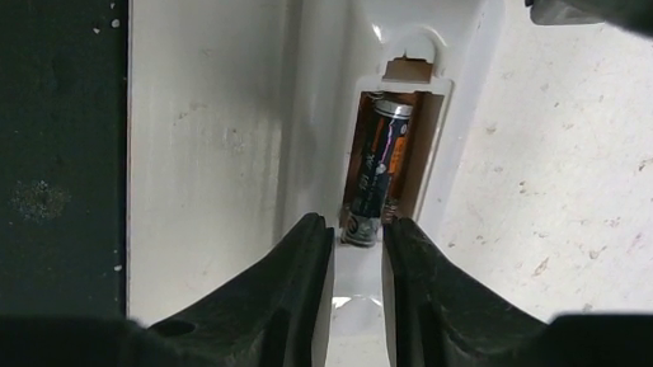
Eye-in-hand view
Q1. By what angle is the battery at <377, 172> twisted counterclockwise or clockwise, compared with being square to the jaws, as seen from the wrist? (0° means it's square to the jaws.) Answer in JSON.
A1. {"direction": "CW", "degrees": 14}

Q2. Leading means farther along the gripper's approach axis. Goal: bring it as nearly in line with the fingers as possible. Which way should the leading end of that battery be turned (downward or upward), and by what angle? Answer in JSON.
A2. {"turn": "down", "degrees": 68}

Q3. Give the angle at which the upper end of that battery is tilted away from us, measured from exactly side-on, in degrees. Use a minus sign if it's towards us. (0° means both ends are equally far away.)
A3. -29

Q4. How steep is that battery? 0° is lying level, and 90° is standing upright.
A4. 7°

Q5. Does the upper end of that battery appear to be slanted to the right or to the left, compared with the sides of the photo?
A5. Right

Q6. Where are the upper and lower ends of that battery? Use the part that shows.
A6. <396, 99> and <357, 246>

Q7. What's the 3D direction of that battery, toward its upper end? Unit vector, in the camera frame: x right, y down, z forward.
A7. (0.19, -0.84, -0.51)

